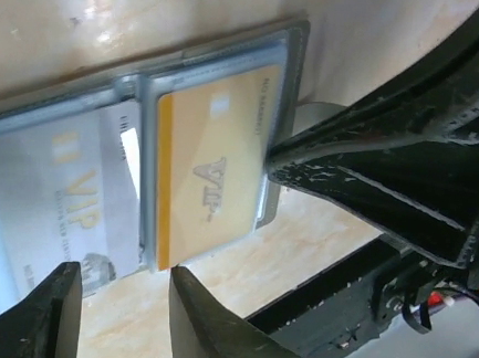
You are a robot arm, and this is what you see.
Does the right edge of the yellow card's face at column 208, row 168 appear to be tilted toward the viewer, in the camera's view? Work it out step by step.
Normal (right, down, forward): x=0.62, y=0.50, z=-0.61
Result: no
